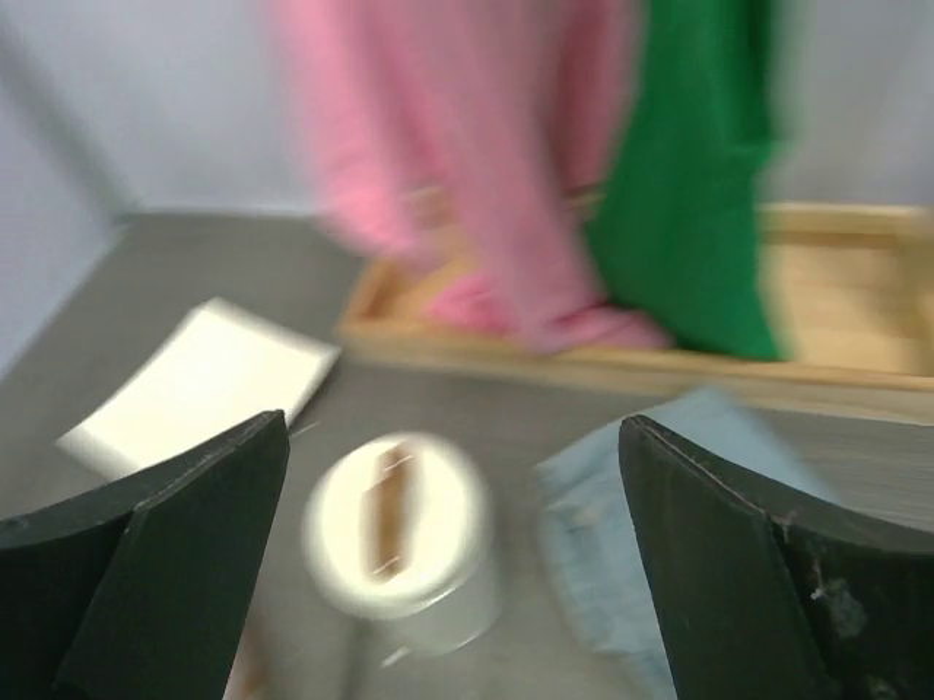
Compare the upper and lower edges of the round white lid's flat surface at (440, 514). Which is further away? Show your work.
Normal (right, down, forward): x=-0.16, y=-0.55, z=-0.82
Result: the upper edge
